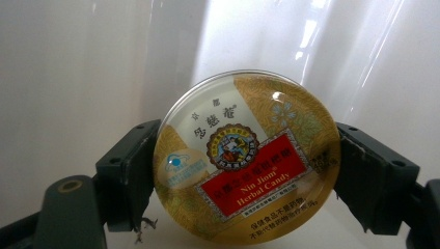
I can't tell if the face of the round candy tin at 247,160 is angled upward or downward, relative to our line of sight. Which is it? downward
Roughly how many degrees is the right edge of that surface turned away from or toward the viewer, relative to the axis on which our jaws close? away from the viewer by 3°
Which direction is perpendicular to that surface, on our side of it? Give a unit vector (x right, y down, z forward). [0.05, 0.25, -0.97]
